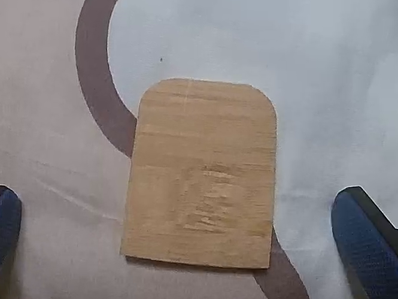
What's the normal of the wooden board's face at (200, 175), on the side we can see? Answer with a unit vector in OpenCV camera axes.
[0.01, -0.19, -0.98]

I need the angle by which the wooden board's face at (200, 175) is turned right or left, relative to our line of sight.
1° right

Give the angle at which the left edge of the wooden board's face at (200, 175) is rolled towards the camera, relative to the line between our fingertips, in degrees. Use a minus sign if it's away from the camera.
-3

